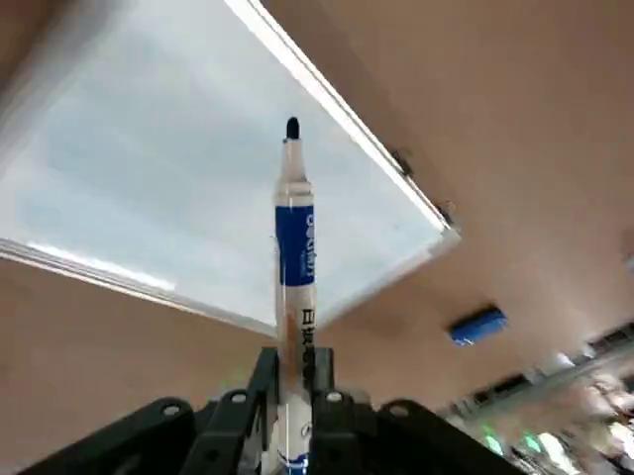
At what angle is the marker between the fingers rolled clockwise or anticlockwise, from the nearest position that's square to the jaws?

0 degrees.

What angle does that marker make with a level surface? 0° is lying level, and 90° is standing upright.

40 degrees.

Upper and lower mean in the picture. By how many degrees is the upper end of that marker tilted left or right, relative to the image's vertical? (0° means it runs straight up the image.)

0 degrees.

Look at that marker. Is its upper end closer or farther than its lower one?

Closer.

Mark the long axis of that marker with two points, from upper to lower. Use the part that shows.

[293, 117] and [296, 474]

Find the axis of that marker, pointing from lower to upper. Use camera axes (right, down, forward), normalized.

x=0.00, y=-0.99, z=-0.14

